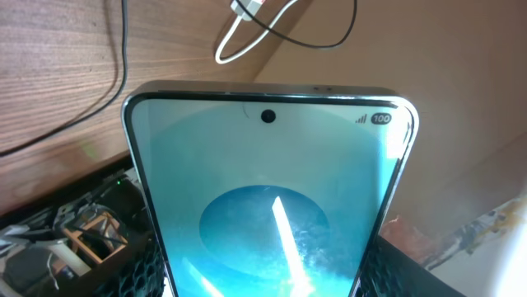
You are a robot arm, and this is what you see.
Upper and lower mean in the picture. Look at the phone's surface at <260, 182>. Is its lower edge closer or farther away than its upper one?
Farther away.
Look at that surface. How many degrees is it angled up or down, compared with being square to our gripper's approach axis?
3° down.
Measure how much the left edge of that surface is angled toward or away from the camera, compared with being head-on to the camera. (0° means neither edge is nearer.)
3° away.
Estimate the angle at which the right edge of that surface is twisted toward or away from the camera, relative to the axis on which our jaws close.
1° toward.
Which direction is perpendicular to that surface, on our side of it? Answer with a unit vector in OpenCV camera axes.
(-0.03, 0.49, -0.87)
